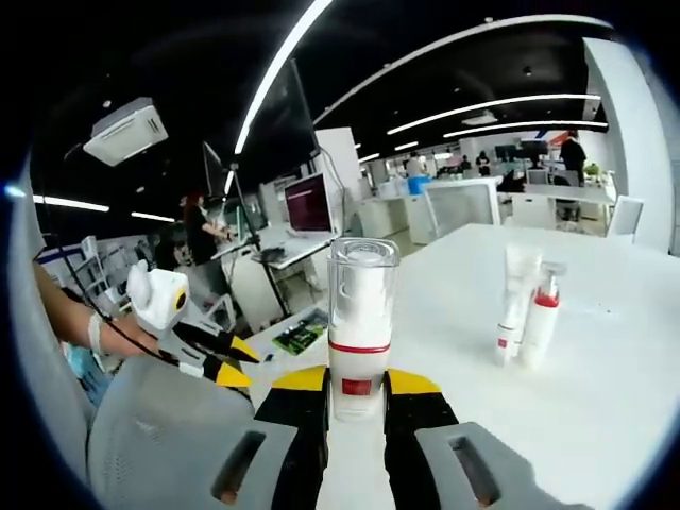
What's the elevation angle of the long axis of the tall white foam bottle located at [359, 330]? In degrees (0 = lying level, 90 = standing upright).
72°
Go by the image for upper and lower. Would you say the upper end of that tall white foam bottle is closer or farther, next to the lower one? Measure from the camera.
Closer
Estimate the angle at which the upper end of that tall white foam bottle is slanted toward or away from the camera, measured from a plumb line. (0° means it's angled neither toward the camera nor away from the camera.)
Away by 6°
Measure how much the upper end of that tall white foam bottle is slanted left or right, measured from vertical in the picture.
Right by 4°
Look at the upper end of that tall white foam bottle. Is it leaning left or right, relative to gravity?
Right
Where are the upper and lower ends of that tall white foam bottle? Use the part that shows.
[364, 238] and [353, 420]
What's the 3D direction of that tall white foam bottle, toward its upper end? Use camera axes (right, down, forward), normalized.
(0.03, -0.99, -0.15)
